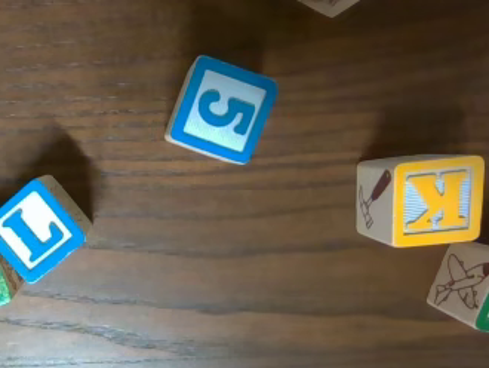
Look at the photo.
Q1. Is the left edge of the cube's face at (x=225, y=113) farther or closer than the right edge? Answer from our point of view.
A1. Closer

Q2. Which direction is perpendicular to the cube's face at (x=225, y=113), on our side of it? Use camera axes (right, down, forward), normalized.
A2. x=0.21, y=0.06, z=-0.97

